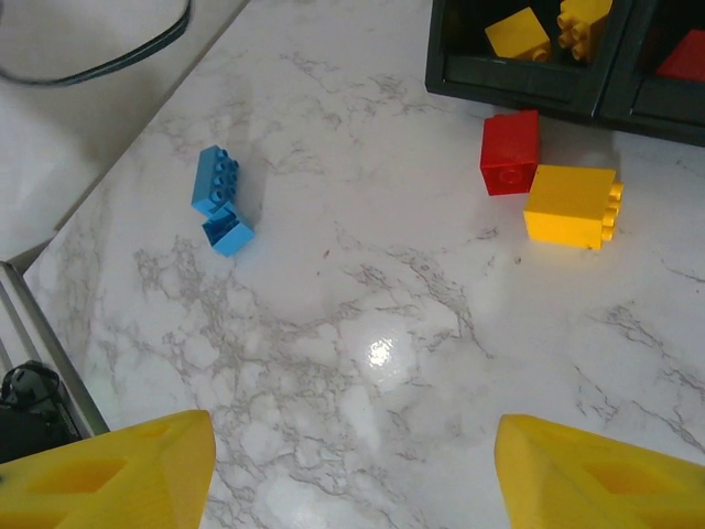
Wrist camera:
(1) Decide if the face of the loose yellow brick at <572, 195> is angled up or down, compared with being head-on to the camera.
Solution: up
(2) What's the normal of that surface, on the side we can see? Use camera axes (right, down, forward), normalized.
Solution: (-0.42, -0.43, -0.80)
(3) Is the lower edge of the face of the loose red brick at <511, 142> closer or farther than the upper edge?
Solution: closer
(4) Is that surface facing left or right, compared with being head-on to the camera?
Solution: left
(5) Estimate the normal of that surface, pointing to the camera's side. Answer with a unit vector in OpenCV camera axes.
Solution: (-0.44, -0.42, -0.79)
